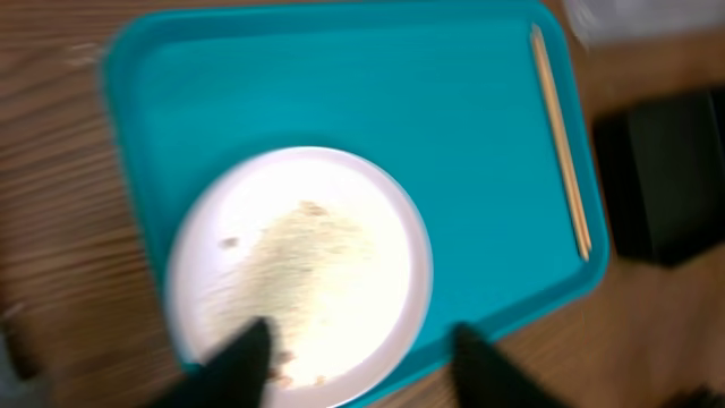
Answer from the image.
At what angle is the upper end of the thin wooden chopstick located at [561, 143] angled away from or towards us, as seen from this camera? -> Towards by 2 deg.
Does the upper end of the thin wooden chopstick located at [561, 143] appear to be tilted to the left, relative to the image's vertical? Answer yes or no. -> Yes.
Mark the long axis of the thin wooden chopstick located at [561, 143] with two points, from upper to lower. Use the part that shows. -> [533, 25] and [587, 260]
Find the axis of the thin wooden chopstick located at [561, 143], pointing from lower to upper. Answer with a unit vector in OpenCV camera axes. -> x=-0.25, y=-0.97, z=-0.05
